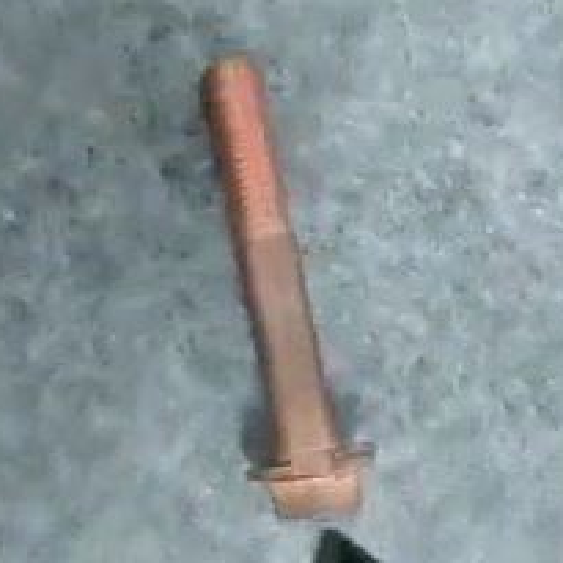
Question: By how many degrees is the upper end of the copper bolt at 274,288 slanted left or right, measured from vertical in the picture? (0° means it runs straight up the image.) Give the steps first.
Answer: Ends: upper 227,56; lower 321,518
Result: 11 degrees left

